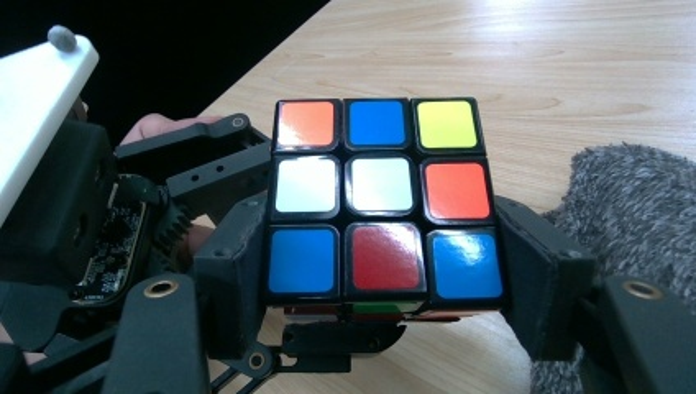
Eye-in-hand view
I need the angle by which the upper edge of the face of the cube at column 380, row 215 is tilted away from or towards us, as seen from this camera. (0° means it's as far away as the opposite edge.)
19 deg away from us

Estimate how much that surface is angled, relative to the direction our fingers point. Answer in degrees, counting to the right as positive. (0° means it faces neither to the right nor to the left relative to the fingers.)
2

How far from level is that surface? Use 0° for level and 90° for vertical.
32 deg

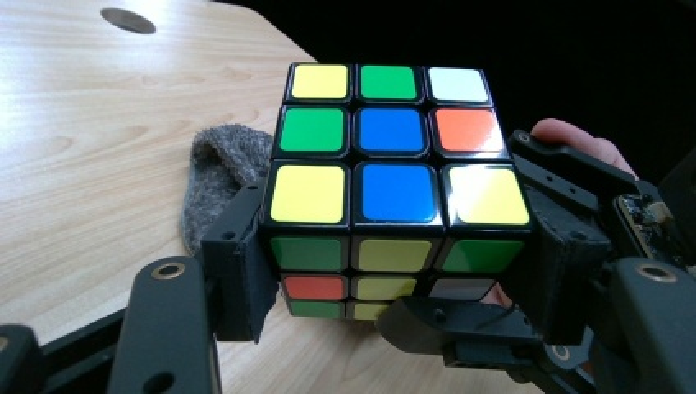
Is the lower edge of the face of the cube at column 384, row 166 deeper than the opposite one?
Nope

